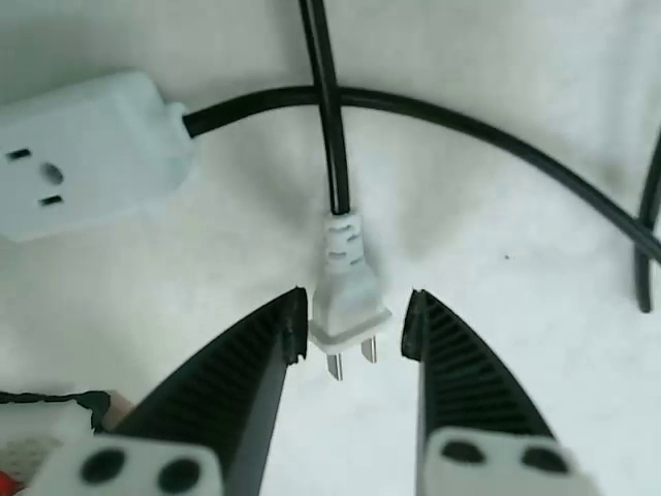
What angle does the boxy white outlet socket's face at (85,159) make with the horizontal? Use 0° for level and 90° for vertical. 4 deg
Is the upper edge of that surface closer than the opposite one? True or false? True
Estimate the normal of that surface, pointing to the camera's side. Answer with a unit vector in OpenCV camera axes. (-0.07, 0.51, -0.86)
